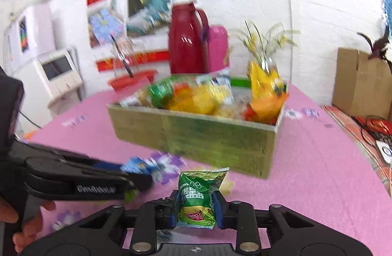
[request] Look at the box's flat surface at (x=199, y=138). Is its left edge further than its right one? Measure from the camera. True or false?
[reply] True.
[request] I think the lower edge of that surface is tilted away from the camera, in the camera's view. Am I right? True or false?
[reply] True.
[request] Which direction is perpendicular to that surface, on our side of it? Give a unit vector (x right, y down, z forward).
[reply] [-0.48, 0.48, -0.73]
